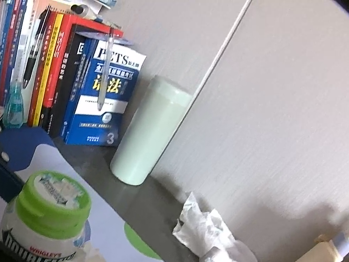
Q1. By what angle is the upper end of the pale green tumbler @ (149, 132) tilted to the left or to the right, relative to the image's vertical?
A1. To the right by 27 degrees

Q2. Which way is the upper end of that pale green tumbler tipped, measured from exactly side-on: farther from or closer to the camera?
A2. Closer to the camera

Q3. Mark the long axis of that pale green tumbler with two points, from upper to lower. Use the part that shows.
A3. (174, 83) and (123, 182)

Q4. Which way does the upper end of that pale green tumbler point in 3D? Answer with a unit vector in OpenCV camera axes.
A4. x=0.48, y=-0.83, z=-0.27

